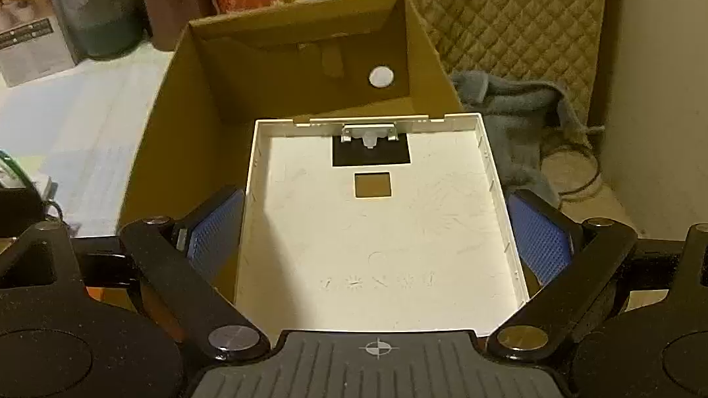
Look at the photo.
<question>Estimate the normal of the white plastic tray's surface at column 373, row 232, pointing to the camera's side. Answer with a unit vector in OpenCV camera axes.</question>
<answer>[-0.03, -0.58, -0.82]</answer>
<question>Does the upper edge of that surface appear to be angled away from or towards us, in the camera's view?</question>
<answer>Away</answer>
